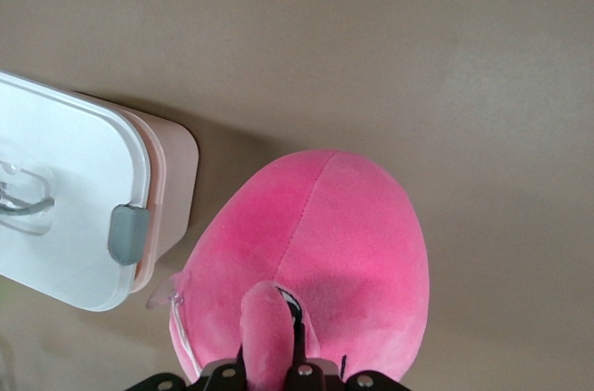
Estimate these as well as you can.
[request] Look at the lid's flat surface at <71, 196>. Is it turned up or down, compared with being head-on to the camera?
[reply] Down.
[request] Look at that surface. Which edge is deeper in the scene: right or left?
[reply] Left.
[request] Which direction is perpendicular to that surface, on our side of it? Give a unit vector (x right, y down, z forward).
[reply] x=-0.25, y=0.22, z=-0.94
